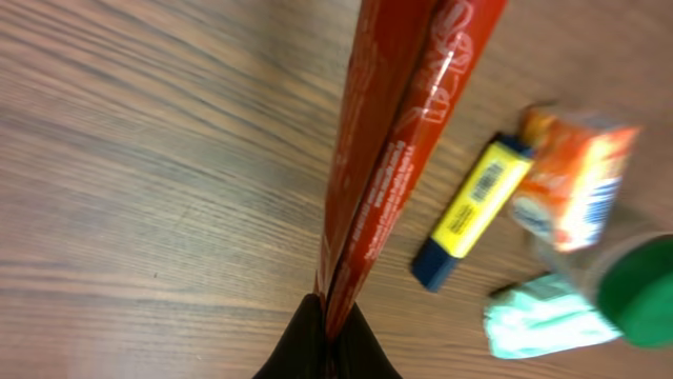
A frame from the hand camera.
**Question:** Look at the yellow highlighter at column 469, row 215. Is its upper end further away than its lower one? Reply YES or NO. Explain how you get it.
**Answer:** Ends: upper column 521, row 140; lower column 421, row 284
Axis, lower to upper (right, down, forward): x=0.42, y=-0.83, z=-0.38
Result: NO

